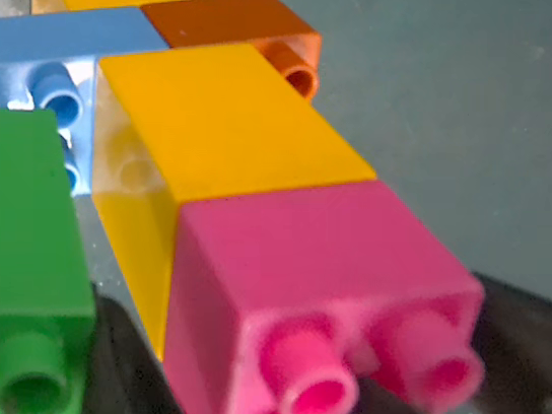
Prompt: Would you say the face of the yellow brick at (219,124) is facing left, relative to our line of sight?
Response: nope

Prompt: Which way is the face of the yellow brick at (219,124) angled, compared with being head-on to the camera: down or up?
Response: up

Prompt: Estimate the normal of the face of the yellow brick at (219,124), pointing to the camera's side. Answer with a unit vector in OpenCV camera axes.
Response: [0.26, -0.67, -0.70]

